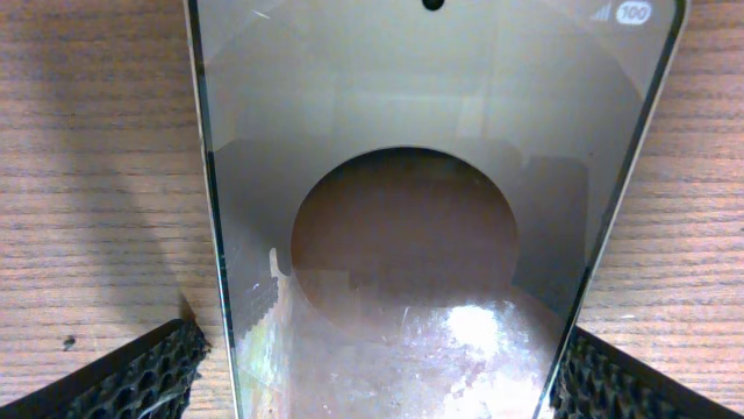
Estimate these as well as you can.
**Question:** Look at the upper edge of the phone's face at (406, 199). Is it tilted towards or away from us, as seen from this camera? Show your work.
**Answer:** Normal (right, down, forward): [0.00, 0.40, -0.92]
Result: towards

